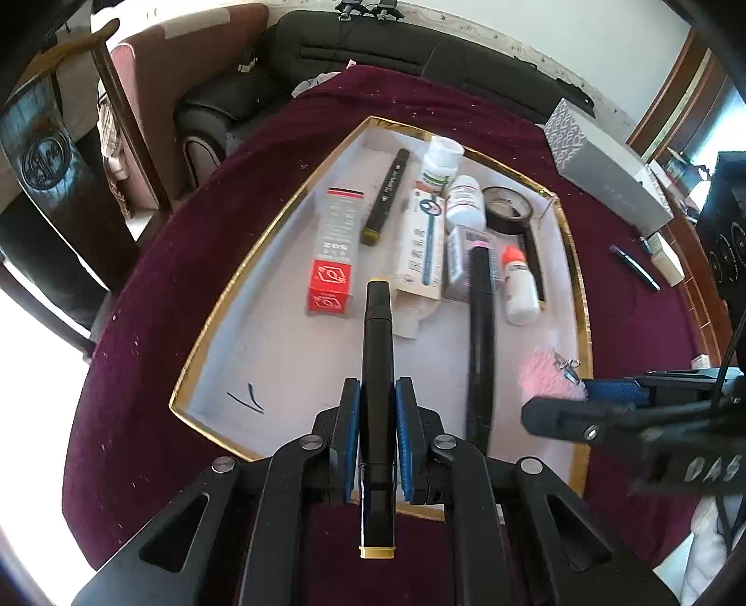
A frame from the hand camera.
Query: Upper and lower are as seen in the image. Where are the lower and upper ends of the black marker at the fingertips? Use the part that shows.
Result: column 377, row 558 and column 378, row 280
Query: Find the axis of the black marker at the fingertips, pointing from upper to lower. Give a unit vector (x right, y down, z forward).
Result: x=-0.01, y=0.72, z=-0.69
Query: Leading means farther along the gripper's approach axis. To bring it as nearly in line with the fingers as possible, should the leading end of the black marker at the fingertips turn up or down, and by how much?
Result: Turn it 33° down.
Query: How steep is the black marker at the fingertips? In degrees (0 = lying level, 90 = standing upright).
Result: 15°.
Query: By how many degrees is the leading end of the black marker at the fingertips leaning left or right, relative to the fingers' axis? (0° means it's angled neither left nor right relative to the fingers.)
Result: 1° right.
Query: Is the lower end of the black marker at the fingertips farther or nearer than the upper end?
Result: Nearer.
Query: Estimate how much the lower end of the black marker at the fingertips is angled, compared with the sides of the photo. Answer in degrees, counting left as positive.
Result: 0
